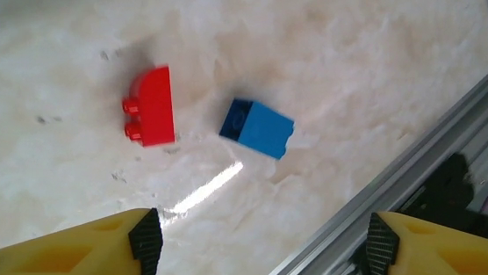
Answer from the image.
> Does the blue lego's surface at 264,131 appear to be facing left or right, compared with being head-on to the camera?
Right
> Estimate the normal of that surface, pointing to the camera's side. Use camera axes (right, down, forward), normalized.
[0.46, 0.17, -0.87]
